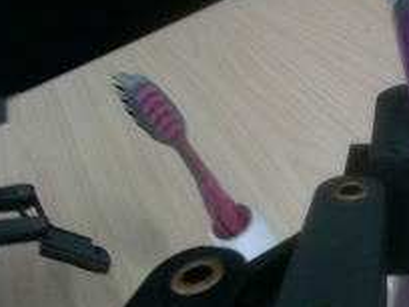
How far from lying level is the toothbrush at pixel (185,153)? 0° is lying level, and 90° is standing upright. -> 89°.
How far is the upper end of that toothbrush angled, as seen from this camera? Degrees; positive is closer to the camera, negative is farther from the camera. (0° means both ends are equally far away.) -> 44
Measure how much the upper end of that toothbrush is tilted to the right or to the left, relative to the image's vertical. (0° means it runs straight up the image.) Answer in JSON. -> {"direction": "left", "degrees": 35}
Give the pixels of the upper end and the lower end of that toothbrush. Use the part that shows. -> (126,69) and (240,233)
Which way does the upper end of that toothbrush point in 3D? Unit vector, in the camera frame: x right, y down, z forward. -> [-0.38, -0.62, -0.69]
